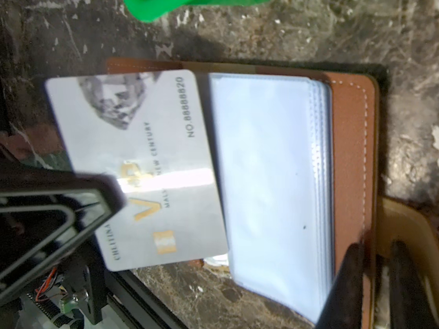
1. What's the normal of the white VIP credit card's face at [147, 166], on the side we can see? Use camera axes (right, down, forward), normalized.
[-0.40, 0.42, -0.81]
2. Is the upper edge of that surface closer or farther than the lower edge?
Closer.
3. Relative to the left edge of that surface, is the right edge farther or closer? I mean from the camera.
Closer.
